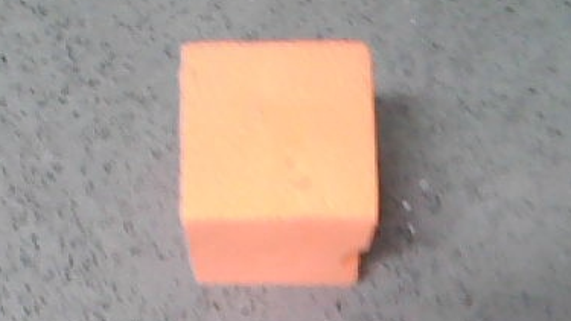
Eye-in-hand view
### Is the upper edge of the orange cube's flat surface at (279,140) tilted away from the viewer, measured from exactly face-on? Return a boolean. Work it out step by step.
Normal (right, down, forward): x=0.01, y=-0.46, z=-0.89
Result: True

